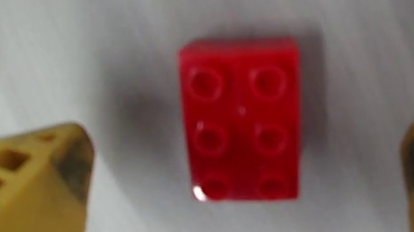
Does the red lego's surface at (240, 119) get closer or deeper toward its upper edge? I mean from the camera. Closer
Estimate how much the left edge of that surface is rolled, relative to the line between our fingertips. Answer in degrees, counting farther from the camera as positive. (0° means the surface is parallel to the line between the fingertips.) 2
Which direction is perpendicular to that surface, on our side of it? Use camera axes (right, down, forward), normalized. (-0.15, 0.37, -0.92)
